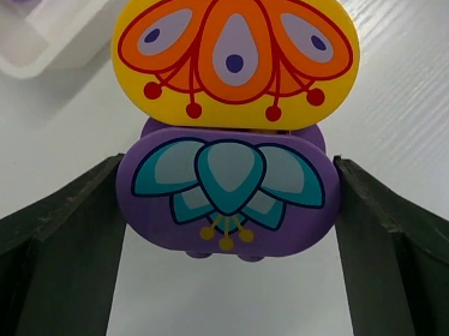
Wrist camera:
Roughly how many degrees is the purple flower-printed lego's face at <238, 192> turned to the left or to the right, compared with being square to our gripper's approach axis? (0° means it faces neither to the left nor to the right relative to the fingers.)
left by 1 degree
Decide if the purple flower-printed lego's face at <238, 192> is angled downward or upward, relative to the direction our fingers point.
up
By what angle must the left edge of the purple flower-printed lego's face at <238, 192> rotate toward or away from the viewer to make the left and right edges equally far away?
turn it toward the viewer by 2 degrees
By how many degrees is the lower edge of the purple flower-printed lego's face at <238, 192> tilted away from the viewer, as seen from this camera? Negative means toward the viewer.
26
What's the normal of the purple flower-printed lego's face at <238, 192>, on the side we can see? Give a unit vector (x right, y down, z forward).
x=-0.06, y=0.40, z=-0.92
